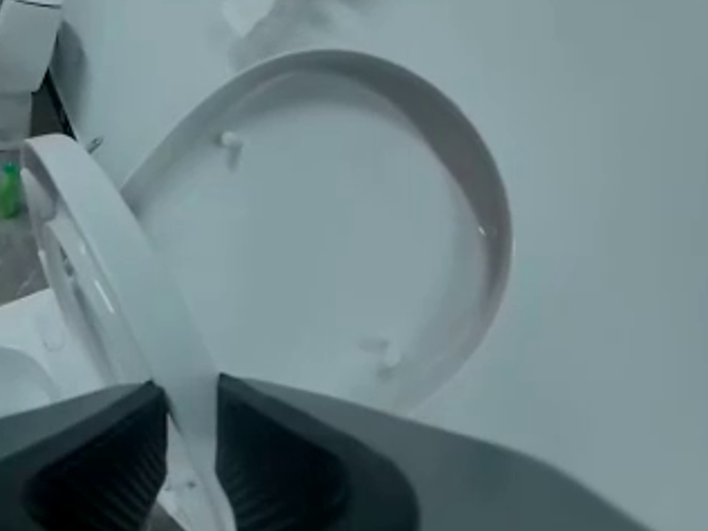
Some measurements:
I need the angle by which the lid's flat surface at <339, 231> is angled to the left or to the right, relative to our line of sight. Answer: To the left by 17 degrees
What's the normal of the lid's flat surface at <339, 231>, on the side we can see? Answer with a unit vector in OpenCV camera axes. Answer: x=-0.26, y=0.21, z=-0.94
